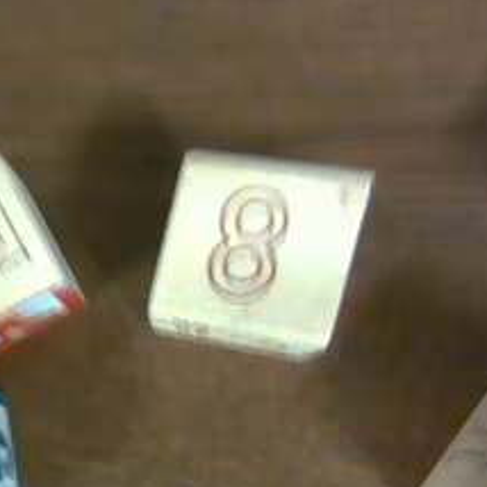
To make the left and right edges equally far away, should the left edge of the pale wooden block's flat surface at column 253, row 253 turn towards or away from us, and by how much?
turn it 4° away from us
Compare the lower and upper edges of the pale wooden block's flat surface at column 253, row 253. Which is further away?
upper
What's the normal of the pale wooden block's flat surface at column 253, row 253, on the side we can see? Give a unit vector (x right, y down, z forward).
(0.06, -0.21, -0.98)
